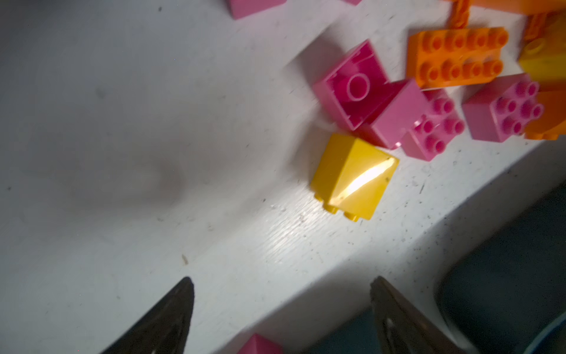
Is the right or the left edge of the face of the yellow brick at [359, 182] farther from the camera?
right
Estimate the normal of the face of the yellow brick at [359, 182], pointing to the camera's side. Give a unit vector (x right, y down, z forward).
x=0.18, y=0.27, z=-0.95
